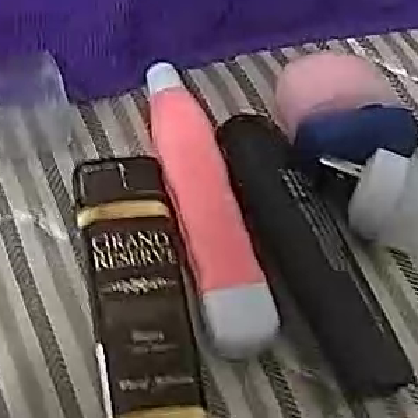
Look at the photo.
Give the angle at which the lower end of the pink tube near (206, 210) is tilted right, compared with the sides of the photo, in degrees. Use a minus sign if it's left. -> 18
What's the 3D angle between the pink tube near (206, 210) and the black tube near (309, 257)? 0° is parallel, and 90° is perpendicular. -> 11 deg
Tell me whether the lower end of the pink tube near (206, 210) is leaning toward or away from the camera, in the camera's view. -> toward the camera
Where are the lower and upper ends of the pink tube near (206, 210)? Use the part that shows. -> (252, 357) and (158, 63)
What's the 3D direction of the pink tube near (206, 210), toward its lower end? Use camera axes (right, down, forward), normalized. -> [0.26, 0.81, -0.53]
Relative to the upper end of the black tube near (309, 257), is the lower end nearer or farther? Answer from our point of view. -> nearer
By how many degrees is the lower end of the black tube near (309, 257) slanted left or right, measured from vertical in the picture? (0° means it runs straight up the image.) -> right by 28 deg
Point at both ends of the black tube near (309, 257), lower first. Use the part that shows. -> (383, 399) and (231, 117)
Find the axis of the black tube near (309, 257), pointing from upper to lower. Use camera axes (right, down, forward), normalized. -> [0.42, 0.80, -0.42]
